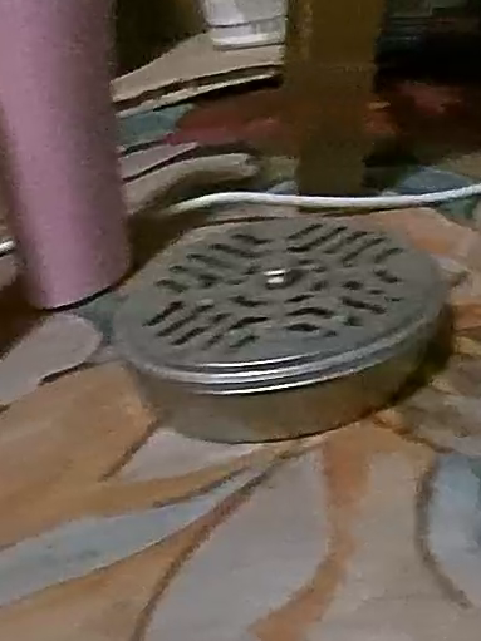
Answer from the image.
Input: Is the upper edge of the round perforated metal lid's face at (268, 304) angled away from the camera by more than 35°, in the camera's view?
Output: yes
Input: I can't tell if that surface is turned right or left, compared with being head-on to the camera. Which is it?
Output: left
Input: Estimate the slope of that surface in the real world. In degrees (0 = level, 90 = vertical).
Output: 2°
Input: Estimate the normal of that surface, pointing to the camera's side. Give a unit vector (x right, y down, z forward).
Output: [-0.12, -0.84, -0.52]
